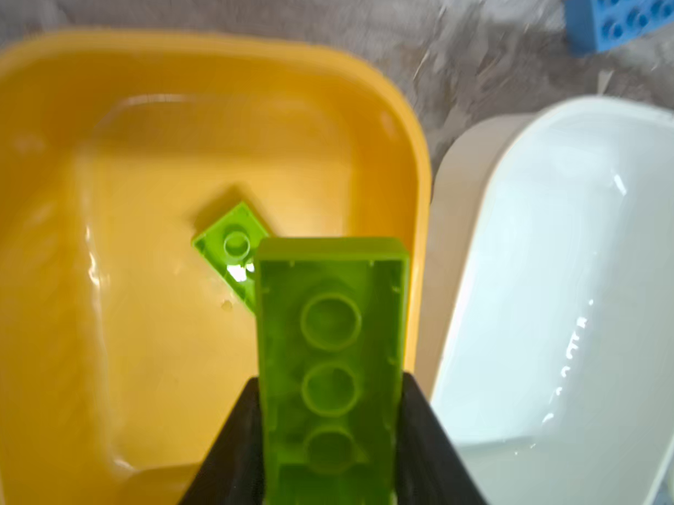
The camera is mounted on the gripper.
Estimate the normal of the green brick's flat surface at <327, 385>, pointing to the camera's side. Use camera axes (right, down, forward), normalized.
x=0.02, y=0.33, z=-0.94
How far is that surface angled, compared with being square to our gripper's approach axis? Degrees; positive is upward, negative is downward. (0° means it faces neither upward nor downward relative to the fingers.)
17
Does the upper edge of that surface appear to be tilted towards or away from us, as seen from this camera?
towards
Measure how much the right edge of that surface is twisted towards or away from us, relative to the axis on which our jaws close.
towards by 1°
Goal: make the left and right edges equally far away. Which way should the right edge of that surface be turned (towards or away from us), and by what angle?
0°
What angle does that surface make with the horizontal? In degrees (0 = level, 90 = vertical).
12°
